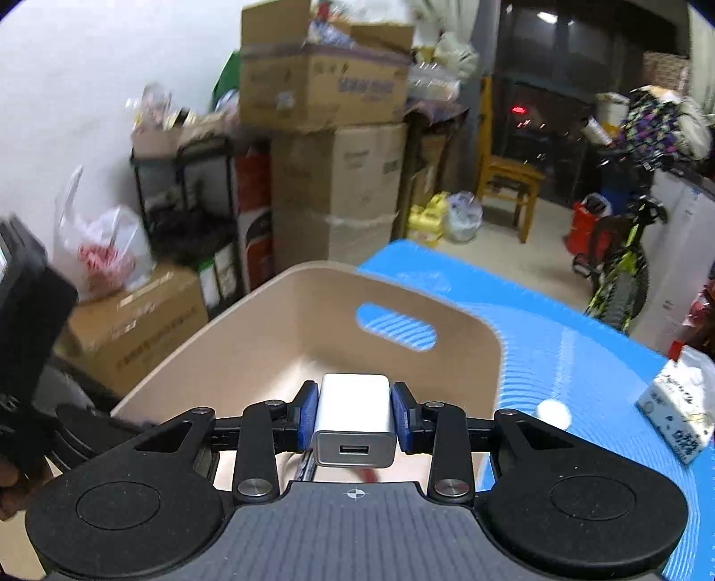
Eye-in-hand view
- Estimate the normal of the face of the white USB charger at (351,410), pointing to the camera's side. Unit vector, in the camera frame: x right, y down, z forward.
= x=0.03, y=-0.87, z=-0.49
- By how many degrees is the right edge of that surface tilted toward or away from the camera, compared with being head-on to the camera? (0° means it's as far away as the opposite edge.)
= 1 degree away from the camera
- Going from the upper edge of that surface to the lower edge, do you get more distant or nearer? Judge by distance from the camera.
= Nearer
